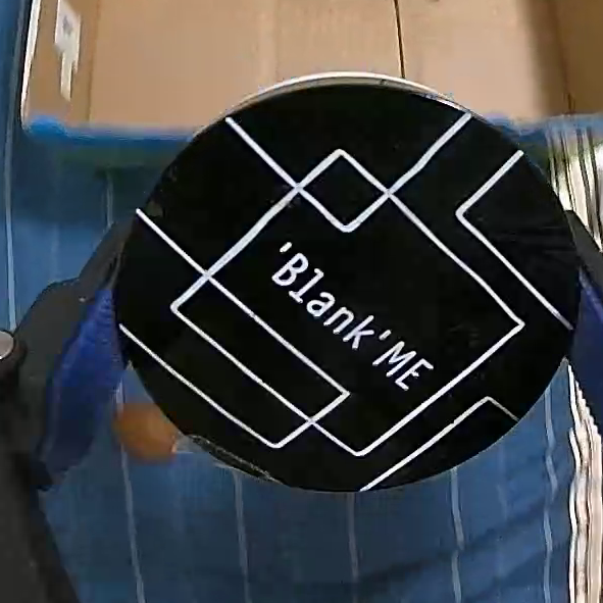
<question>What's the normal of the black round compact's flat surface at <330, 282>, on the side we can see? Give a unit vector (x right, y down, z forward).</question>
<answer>x=0.00, y=0.41, z=-0.91</answer>
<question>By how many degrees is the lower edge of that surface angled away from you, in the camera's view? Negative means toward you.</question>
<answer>22</answer>
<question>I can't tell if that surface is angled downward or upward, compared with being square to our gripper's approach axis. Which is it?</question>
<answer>up</answer>
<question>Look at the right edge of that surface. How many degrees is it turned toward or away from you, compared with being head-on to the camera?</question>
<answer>3 deg away</answer>
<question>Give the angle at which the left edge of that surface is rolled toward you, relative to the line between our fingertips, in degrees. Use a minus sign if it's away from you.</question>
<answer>3</answer>
